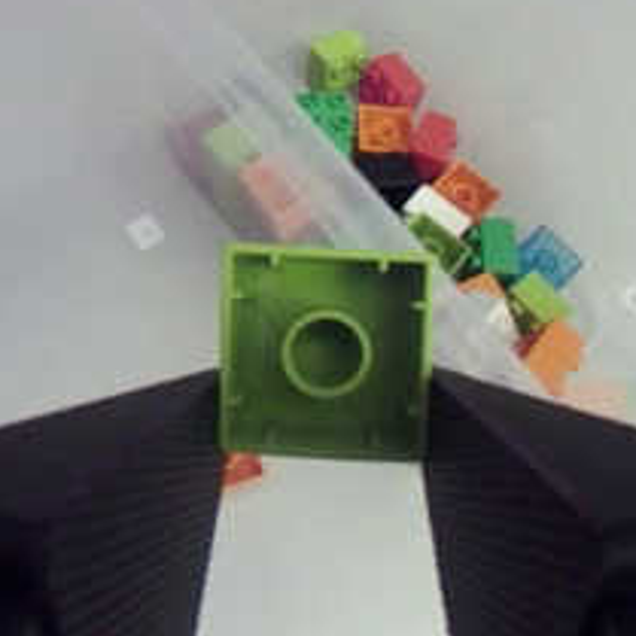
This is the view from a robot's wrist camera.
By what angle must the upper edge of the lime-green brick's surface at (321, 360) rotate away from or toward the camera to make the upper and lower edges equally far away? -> turn it away from the camera by 3 deg
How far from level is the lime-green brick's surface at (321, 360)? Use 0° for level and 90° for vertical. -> 22 deg
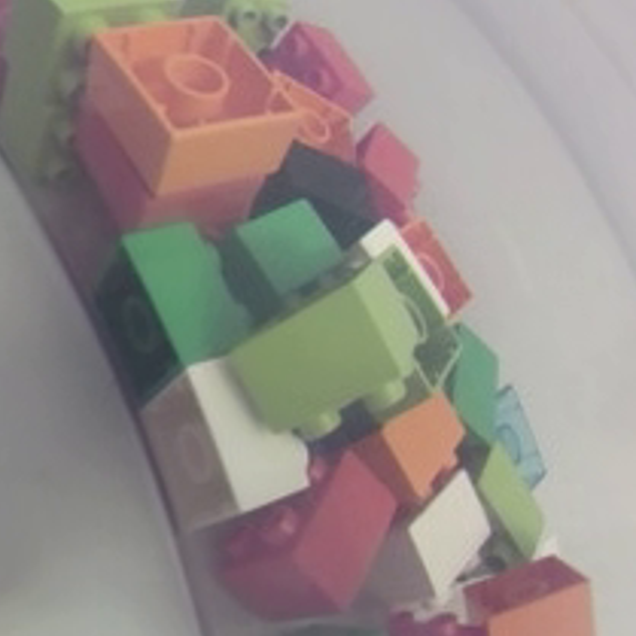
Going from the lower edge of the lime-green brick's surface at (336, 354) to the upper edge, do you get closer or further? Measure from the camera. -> closer
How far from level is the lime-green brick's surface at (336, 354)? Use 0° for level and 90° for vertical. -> 84 deg
